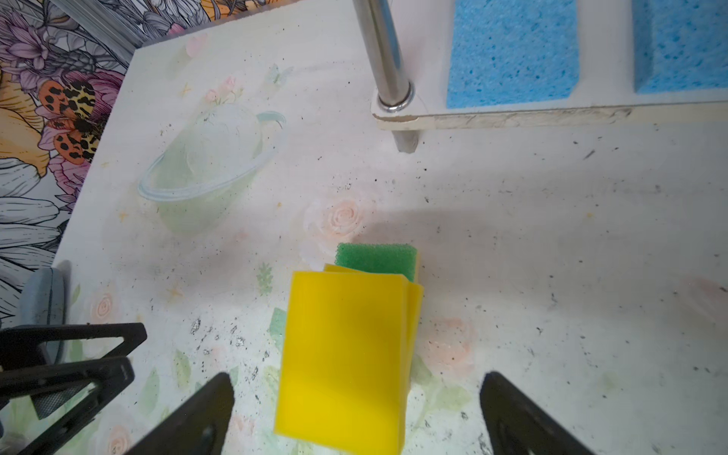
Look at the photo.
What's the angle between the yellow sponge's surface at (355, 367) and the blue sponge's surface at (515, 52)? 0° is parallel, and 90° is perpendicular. 2°
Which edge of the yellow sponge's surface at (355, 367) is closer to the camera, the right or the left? The right edge
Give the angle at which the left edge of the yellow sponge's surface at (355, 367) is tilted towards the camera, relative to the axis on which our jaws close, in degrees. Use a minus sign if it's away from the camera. -18
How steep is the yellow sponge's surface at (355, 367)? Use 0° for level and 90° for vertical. 1°
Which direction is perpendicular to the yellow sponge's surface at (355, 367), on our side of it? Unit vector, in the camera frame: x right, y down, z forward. [-0.28, -0.31, -0.91]
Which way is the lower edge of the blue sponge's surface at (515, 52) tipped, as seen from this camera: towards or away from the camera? Towards the camera
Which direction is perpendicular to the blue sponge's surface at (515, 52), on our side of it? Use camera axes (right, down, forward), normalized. [-0.29, -0.28, -0.92]
